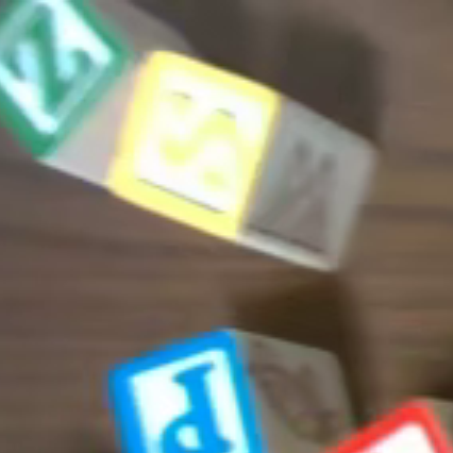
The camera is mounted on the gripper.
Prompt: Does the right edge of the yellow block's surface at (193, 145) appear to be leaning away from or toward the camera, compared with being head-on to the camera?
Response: Toward the camera.

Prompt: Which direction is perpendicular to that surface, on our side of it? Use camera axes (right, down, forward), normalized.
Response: (-0.65, -0.20, -0.74)

